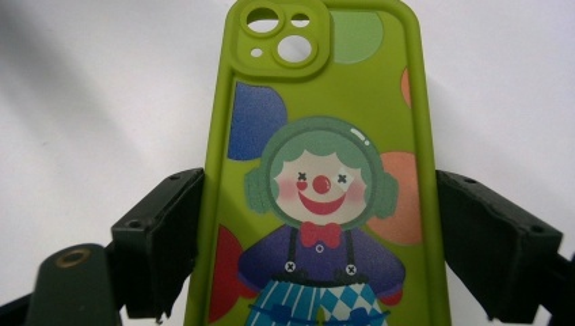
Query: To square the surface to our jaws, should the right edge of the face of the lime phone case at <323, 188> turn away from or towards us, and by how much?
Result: turn it 2° away from us
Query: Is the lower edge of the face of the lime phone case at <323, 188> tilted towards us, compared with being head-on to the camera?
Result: yes
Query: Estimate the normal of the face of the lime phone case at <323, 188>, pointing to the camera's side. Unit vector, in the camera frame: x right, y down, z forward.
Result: (-0.02, -0.32, -0.95)
